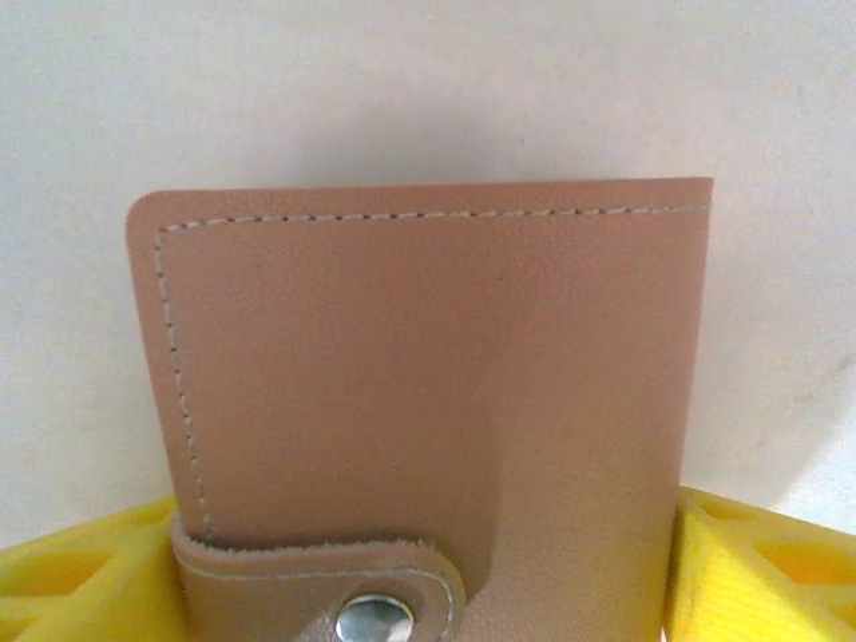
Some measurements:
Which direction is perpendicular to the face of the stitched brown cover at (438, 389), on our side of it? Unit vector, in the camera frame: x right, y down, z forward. x=0.07, y=0.22, z=-0.97
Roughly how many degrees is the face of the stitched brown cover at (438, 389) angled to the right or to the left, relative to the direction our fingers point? right by 5°
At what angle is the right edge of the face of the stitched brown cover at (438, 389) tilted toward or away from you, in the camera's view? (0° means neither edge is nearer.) away by 6°
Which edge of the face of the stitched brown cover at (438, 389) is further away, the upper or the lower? lower
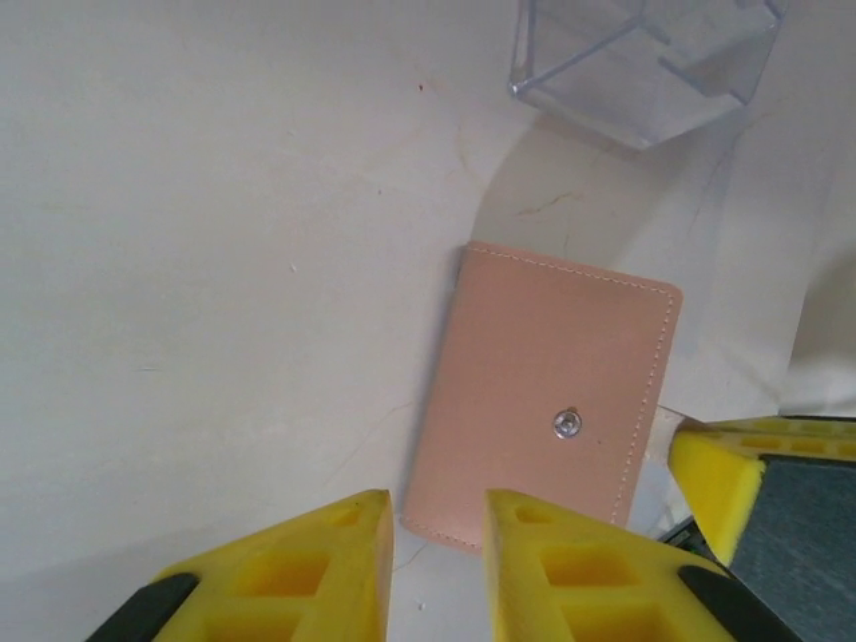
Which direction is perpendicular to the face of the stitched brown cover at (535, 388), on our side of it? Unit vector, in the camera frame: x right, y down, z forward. x=-0.26, y=0.00, z=-0.96
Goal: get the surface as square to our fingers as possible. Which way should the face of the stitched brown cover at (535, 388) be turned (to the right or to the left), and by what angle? turn it right by 16°
